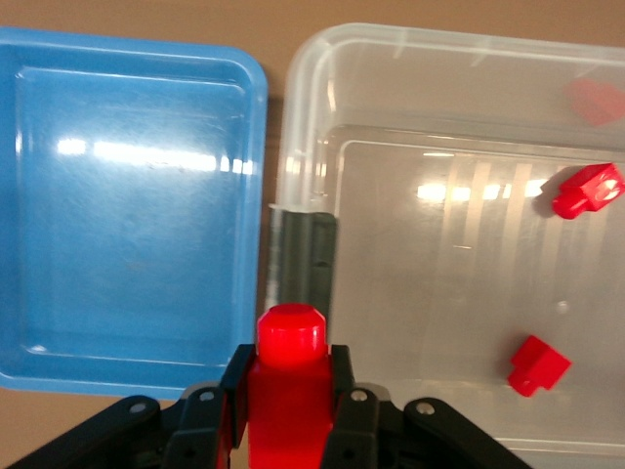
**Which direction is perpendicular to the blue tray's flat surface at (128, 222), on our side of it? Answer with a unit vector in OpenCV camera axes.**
x=0.02, y=0.12, z=-0.99

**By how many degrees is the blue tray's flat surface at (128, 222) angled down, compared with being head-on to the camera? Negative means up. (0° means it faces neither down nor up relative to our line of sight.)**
6

